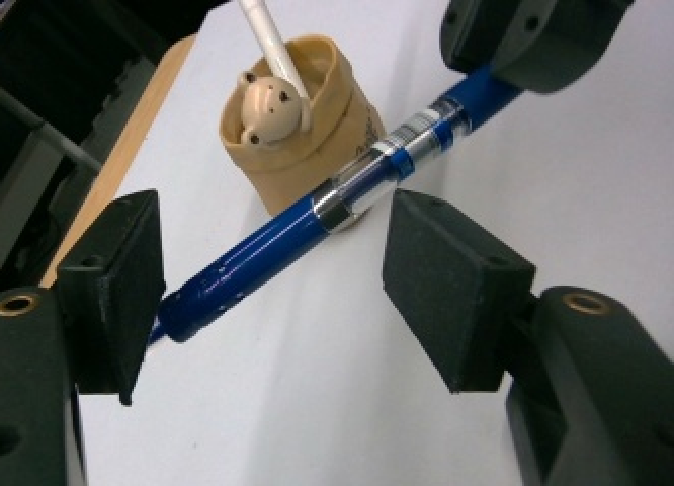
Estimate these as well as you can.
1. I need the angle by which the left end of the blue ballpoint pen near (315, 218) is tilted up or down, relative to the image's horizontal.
36 degrees down.
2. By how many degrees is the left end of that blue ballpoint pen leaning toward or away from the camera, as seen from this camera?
8 degrees toward the camera.
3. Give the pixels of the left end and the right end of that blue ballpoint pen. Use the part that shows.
(146, 339) and (511, 77)
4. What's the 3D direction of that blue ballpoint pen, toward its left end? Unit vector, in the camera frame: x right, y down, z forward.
[-0.80, 0.59, -0.11]
